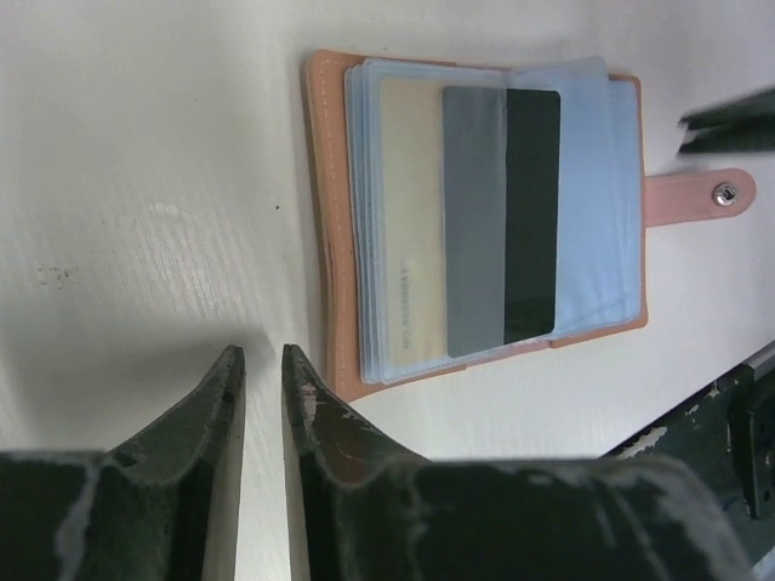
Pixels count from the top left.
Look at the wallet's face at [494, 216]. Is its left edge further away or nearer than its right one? Nearer
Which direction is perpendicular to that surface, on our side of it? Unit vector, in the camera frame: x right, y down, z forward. (0.60, 0.10, -0.79)
